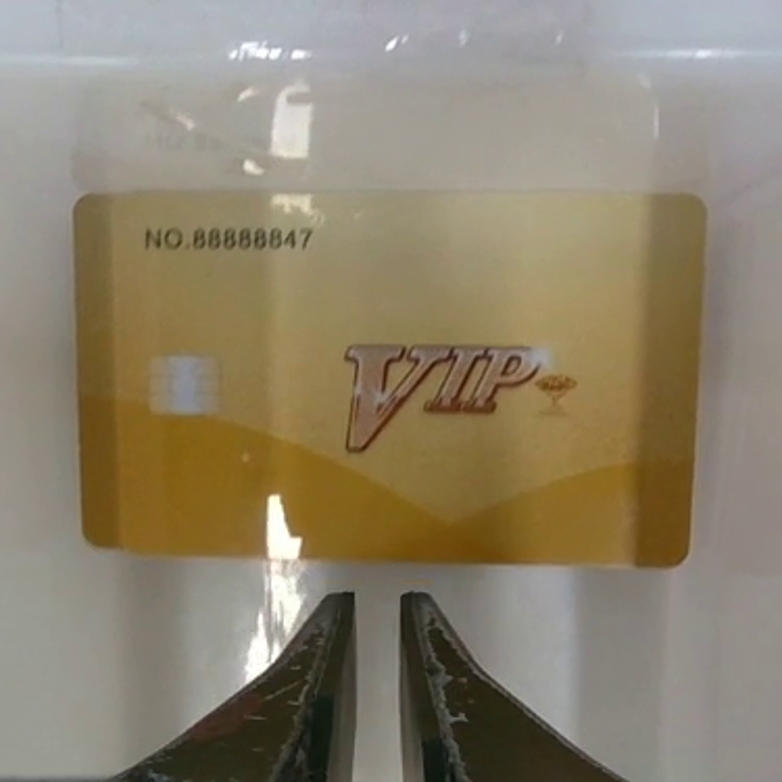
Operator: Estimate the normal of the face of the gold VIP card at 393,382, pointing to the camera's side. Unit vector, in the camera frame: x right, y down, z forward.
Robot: [-0.02, 0.00, -1.00]
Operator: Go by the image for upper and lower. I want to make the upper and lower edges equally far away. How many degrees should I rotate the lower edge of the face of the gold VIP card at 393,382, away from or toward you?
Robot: turn it away from me by 1 degree
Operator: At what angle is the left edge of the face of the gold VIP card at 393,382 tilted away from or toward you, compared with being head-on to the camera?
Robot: away by 1 degree
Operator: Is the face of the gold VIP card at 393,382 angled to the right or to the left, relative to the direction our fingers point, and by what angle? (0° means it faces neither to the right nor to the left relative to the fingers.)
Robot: left by 1 degree
